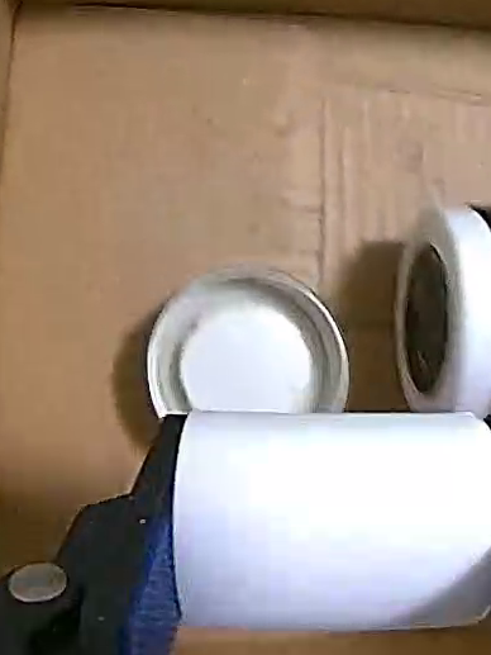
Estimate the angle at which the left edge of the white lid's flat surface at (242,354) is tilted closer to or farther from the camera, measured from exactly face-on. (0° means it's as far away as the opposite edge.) closer by 7°
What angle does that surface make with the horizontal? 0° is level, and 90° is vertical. 3°
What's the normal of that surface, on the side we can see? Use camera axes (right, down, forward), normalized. x=0.13, y=-0.02, z=-0.99
